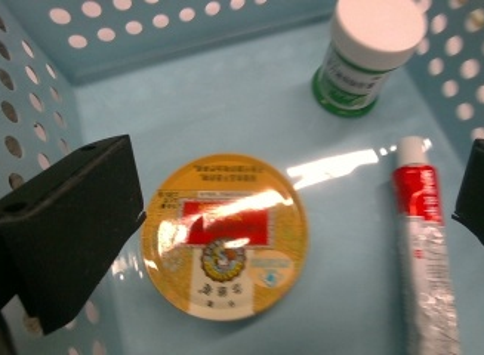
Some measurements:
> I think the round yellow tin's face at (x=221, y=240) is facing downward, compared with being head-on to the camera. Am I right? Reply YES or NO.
NO
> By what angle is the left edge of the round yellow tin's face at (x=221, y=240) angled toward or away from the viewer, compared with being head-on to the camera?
6 deg away from the viewer
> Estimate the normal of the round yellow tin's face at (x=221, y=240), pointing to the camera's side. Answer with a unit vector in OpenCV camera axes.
(-0.03, -0.33, -0.94)
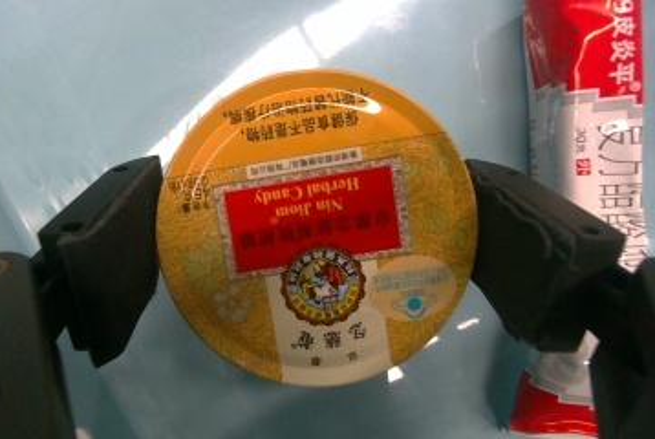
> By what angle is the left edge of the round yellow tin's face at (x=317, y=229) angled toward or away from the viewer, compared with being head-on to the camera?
6 deg toward the viewer
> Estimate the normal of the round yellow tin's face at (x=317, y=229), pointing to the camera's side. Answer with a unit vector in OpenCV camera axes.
(0.12, 0.08, -0.99)
